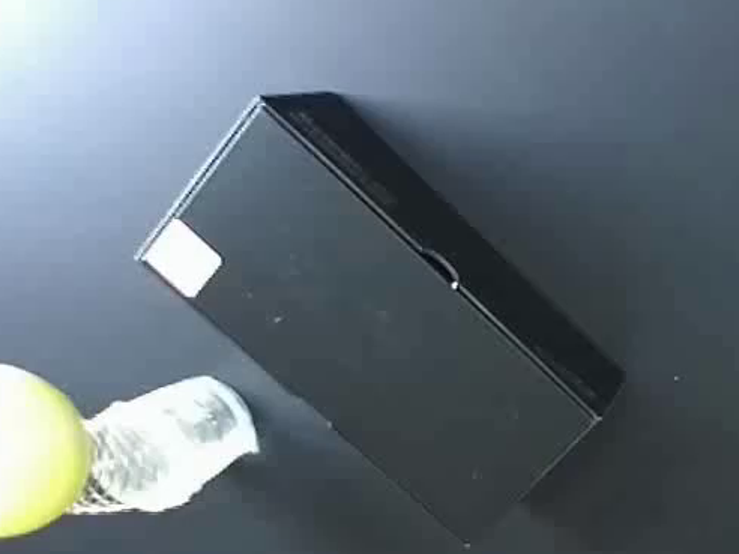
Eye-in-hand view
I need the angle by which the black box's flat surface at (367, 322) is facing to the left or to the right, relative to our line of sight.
to the left by 23 degrees
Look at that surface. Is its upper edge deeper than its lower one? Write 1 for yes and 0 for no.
0
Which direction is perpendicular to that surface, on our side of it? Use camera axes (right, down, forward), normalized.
(-0.38, 0.20, -0.90)
